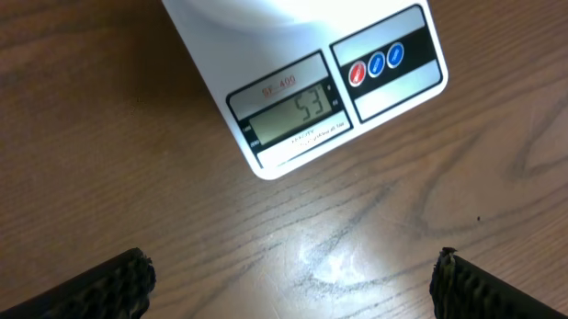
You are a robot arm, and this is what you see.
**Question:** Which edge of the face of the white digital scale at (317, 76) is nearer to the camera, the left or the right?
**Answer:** the left edge

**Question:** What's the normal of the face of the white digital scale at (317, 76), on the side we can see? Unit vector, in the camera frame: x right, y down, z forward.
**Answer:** x=0.15, y=0.19, z=-0.97

